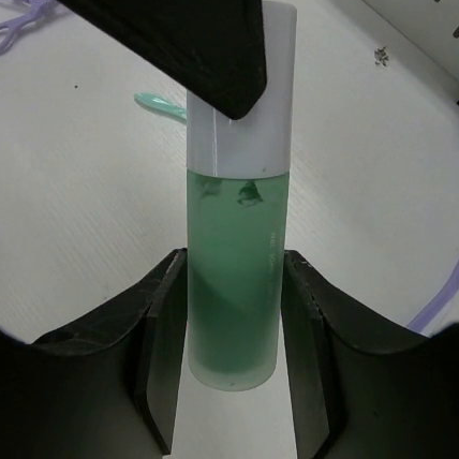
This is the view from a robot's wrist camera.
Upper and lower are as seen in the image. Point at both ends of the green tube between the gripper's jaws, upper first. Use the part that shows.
(241, 169) and (226, 390)
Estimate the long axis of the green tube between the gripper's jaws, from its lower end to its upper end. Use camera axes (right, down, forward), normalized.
(0.06, -0.92, -0.38)
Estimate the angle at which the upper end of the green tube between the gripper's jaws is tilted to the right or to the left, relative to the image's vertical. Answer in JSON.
{"direction": "right", "degrees": 4}
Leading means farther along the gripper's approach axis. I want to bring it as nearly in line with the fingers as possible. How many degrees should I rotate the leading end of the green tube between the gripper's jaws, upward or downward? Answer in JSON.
{"turn": "down", "degrees": 59}
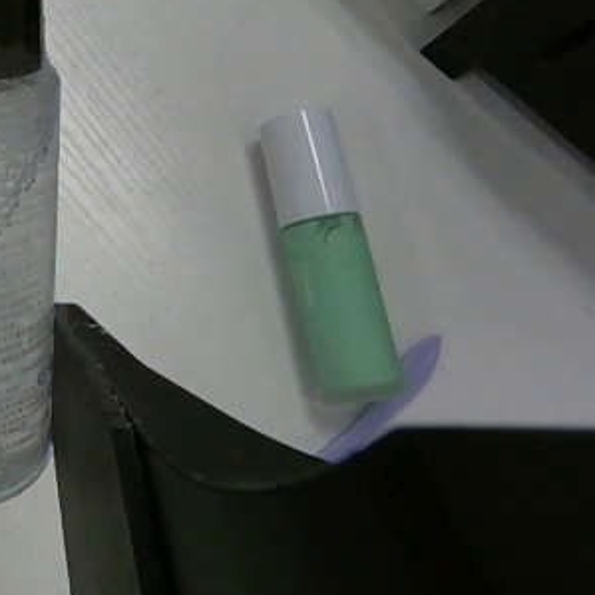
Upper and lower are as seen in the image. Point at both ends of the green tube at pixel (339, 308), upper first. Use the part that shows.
(319, 217) and (359, 402)
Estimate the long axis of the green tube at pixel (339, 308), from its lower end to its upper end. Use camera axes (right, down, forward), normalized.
(-0.17, -0.99, 0.04)
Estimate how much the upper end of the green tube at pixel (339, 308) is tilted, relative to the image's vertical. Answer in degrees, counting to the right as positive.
-12
